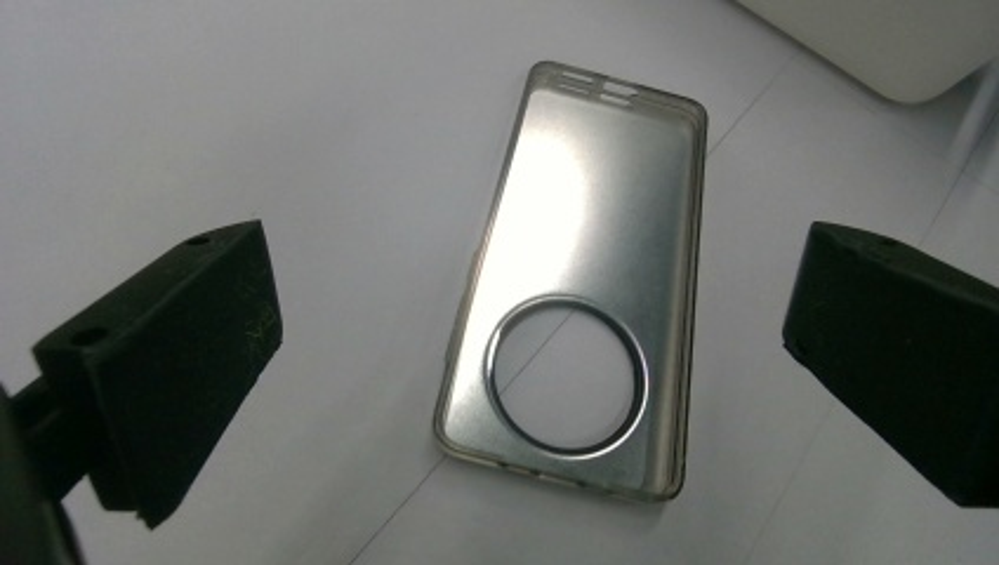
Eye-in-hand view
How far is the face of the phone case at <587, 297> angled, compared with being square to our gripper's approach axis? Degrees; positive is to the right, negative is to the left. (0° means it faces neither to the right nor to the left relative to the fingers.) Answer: 7
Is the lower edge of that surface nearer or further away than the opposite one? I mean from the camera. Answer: Nearer
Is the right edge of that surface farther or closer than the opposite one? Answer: Farther
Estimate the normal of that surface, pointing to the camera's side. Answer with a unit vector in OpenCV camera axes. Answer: x=0.10, y=-0.38, z=-0.92
